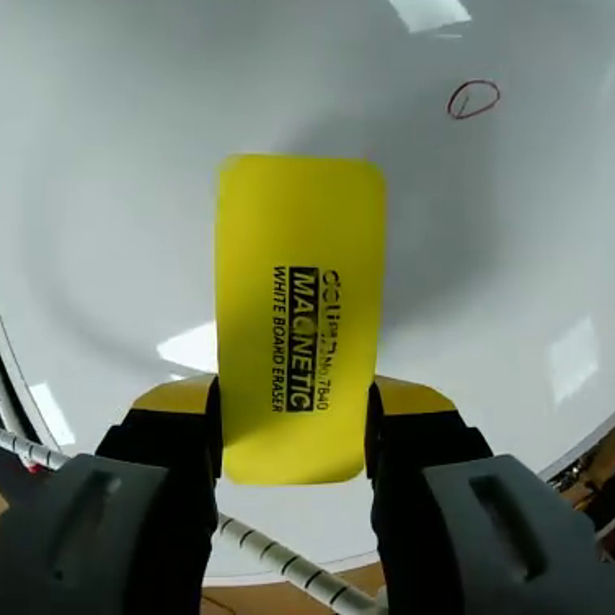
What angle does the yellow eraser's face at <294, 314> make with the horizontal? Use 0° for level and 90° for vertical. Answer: 8 degrees
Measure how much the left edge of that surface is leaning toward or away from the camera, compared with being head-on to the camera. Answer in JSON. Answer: {"direction": "toward", "degrees": 5}
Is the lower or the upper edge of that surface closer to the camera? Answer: Upper
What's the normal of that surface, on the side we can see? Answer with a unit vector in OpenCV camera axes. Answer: [0.13, 0.16, -0.98]
